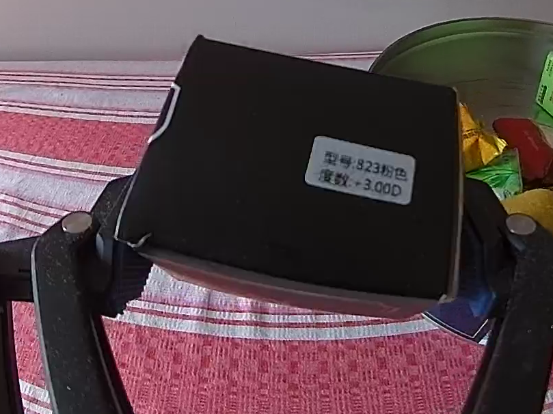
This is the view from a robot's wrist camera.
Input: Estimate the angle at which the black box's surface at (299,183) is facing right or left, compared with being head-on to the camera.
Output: 5 deg right
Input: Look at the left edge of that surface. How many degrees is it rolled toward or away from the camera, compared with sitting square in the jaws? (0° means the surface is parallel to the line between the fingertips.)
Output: 3 deg toward the camera
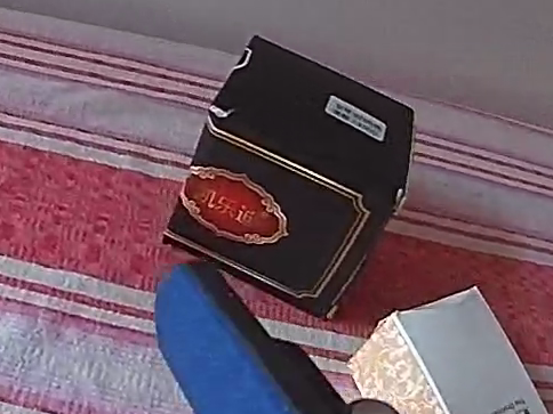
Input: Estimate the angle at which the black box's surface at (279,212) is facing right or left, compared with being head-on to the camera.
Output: 11 deg left
